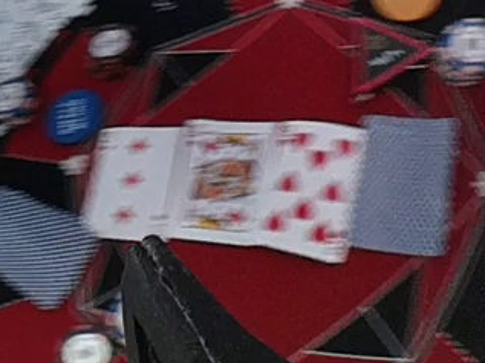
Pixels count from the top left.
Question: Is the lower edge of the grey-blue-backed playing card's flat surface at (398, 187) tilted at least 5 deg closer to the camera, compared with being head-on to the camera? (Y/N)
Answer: Y

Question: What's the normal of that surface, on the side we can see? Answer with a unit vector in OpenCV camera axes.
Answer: [-0.19, -0.34, -0.92]

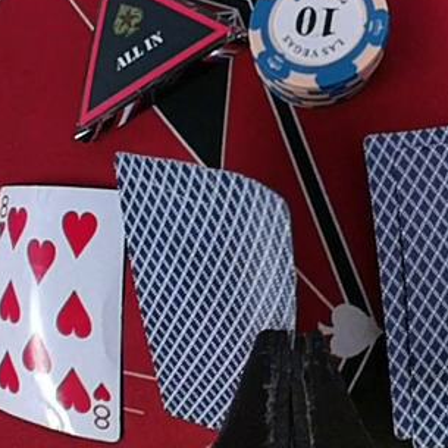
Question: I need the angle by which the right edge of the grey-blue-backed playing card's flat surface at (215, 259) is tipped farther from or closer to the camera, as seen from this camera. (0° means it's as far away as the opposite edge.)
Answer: closer by 5 deg

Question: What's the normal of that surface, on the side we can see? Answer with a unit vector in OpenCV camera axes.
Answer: [-0.07, -0.14, -0.99]

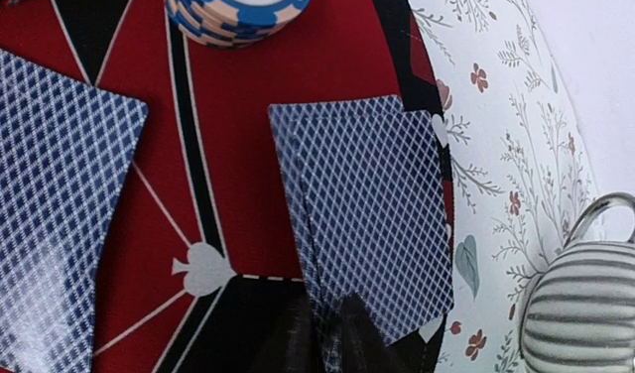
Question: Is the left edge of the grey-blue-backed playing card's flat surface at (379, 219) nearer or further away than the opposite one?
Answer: nearer

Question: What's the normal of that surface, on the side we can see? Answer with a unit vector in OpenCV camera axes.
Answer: [0.50, -0.07, -0.87]

